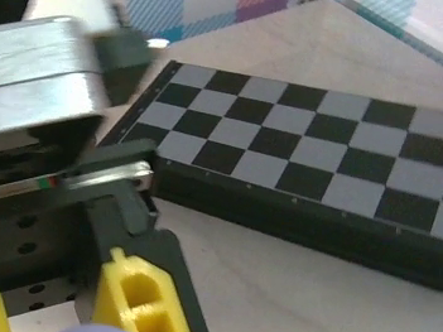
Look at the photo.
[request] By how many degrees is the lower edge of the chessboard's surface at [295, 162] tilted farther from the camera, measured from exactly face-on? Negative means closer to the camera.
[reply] -48
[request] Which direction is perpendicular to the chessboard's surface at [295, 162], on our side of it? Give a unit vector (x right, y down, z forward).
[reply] x=0.07, y=-0.73, z=-0.68
